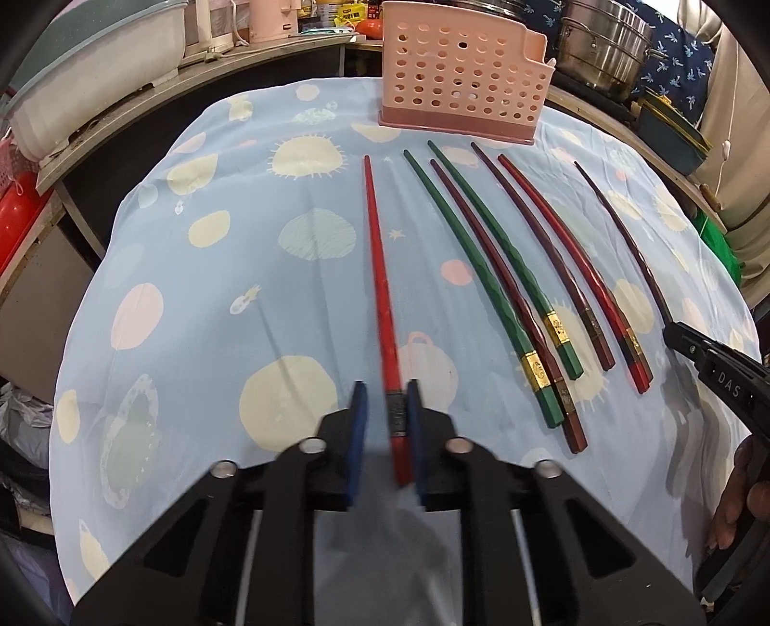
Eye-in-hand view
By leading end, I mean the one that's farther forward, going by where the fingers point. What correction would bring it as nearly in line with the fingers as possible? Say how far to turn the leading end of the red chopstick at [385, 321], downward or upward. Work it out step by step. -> Ends: upper [366, 155]; lower [404, 485]
Axis, lower to upper (right, down, forward): (-0.10, -0.85, 0.52)
Fingers: (-0.01, -0.27, 0.96)
Result: Turn it 43 degrees down
